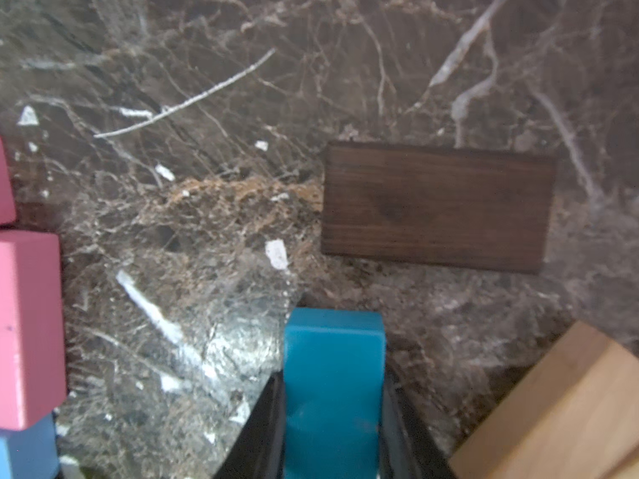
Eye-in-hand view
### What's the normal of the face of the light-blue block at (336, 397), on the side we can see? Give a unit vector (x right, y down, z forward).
x=-0.07, y=0.12, z=-0.99

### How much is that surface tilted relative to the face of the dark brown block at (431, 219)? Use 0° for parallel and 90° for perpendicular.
4 deg

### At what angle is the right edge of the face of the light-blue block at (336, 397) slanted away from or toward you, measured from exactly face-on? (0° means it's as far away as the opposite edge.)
1 deg toward

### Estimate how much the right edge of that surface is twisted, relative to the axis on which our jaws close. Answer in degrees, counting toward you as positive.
1

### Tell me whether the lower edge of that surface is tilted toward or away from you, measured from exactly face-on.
away

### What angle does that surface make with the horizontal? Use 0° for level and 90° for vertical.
4 deg

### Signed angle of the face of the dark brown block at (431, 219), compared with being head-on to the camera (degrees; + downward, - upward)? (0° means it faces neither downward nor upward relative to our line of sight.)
7

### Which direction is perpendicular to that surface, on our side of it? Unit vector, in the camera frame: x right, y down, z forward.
x=-0.11, y=0.18, z=-0.98

